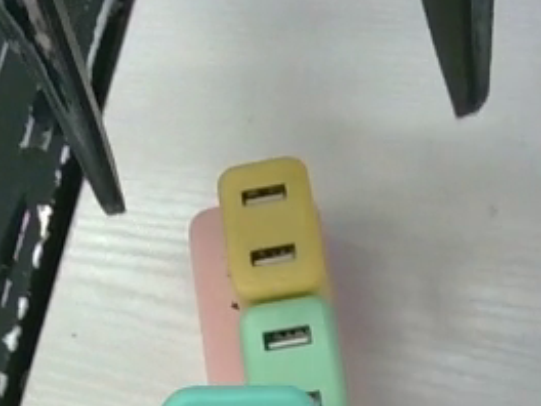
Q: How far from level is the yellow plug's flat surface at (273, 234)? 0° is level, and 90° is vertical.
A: 1 deg
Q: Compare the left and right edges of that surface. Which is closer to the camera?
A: the right edge
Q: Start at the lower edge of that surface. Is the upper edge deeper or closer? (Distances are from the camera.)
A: deeper
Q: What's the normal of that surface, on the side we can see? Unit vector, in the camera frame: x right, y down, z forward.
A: x=-0.15, y=-0.40, z=-0.90
